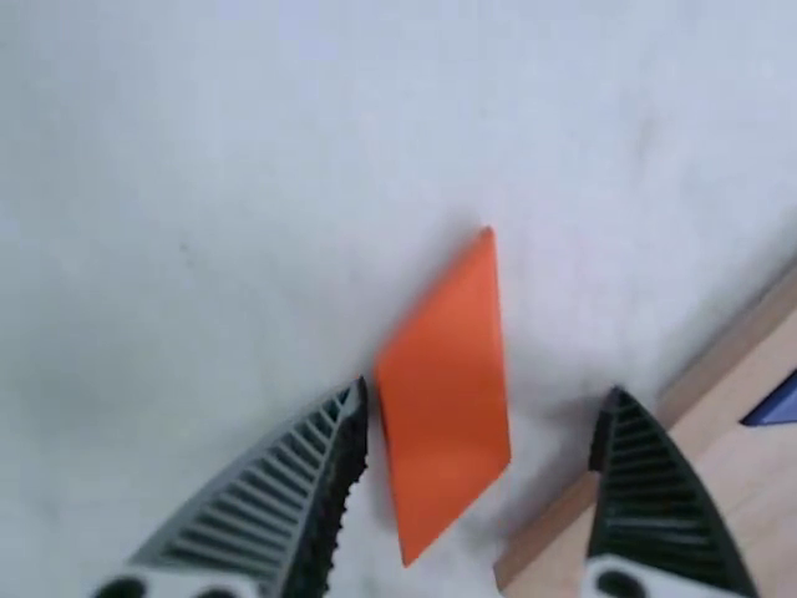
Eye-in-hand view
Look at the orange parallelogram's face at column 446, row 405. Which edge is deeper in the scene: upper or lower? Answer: lower
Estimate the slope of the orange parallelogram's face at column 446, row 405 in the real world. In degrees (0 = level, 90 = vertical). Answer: 3°
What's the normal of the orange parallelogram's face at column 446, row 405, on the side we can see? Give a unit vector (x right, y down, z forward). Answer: [0.04, 0.28, -0.96]
